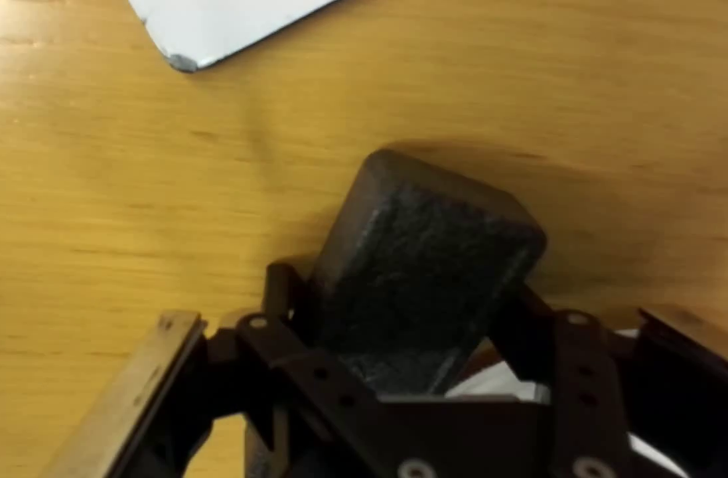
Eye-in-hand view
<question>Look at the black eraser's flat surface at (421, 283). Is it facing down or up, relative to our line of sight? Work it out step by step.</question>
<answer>Normal (right, down, forward): (0.09, 0.42, -0.90)
Result: Down.</answer>
